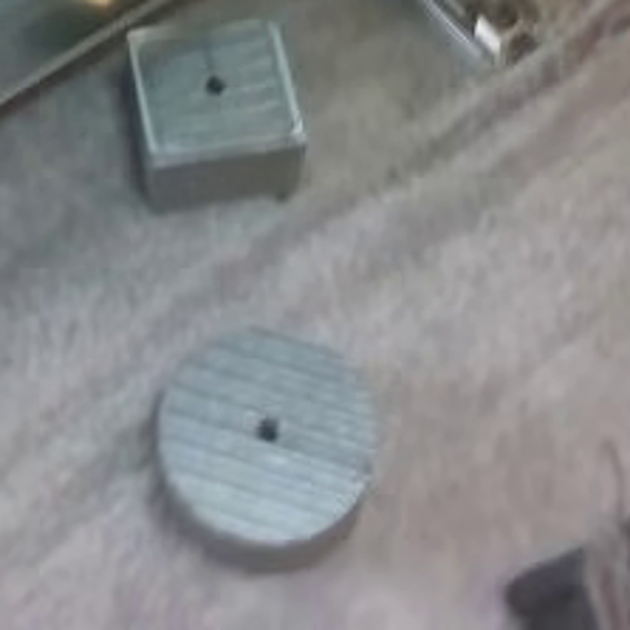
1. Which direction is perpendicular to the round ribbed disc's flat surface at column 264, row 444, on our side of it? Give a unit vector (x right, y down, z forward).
(0.06, -0.36, -0.93)
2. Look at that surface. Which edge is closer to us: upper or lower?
the lower edge
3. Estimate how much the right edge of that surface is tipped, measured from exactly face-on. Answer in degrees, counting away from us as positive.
2
